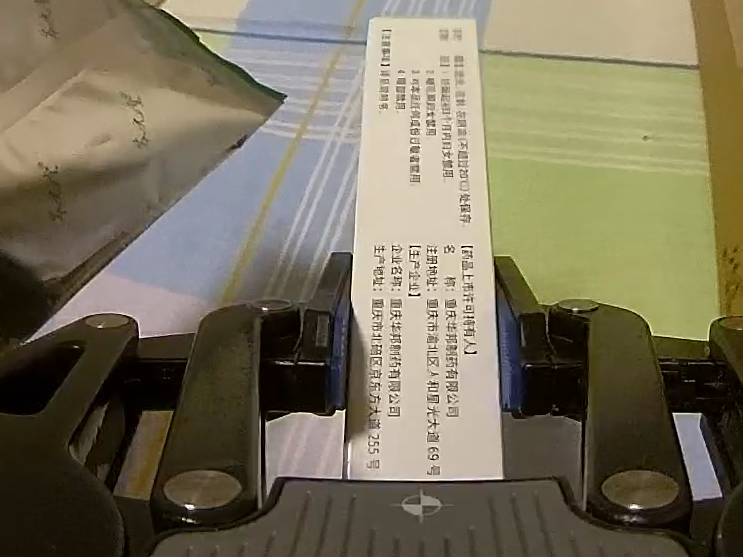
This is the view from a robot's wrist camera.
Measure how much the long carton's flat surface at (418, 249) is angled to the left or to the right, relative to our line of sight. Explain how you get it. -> Normal (right, down, forward): [-0.07, -0.46, -0.88]
Result: Left by 1°
